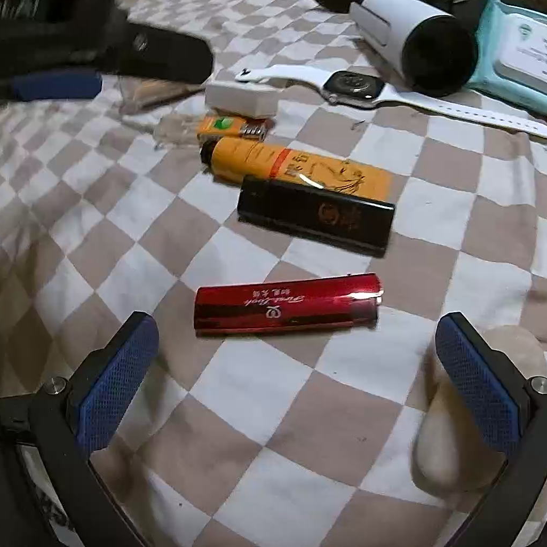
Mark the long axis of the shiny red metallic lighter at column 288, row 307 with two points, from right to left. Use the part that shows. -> column 383, row 298 and column 193, row 311
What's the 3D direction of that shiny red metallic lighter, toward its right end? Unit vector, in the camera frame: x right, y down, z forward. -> (0.99, -0.07, -0.14)
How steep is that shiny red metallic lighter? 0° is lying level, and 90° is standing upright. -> 2°
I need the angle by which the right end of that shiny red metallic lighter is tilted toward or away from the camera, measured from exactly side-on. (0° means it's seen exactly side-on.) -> toward the camera by 7°
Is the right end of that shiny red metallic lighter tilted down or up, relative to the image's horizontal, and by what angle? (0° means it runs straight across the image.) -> up by 4°
